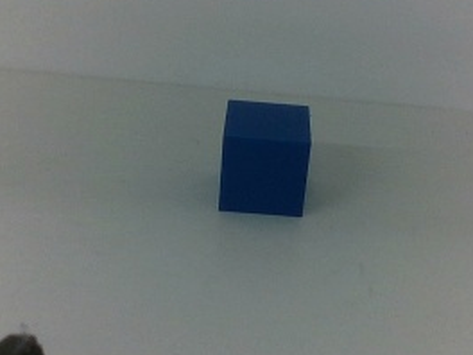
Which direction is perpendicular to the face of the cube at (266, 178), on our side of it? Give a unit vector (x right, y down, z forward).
[0.06, 0.58, -0.82]
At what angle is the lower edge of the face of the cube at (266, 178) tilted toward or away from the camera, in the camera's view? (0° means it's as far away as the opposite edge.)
35° away
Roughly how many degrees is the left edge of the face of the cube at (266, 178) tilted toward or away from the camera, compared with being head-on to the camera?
7° toward
